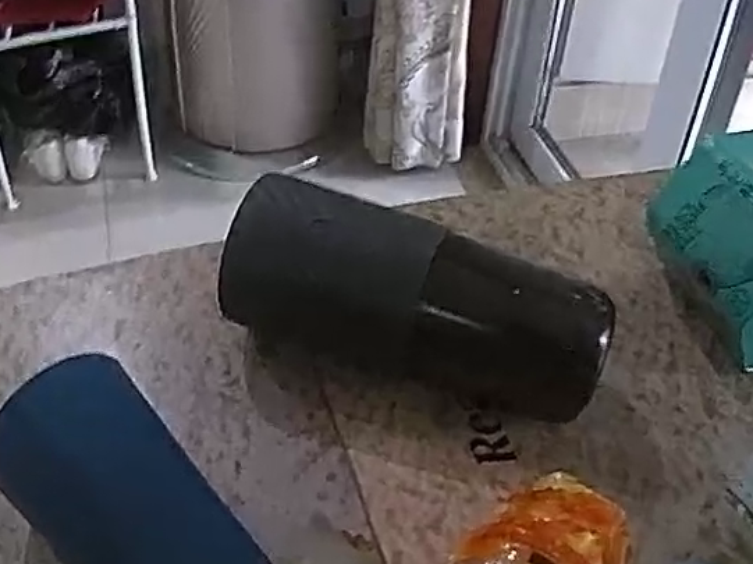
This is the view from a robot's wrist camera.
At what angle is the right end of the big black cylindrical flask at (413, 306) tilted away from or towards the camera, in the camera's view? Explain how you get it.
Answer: Ends: right (603, 375); left (224, 240)
Axis, left to right (right, down, forward): (0.93, 0.33, -0.13)
Result: towards by 5 degrees
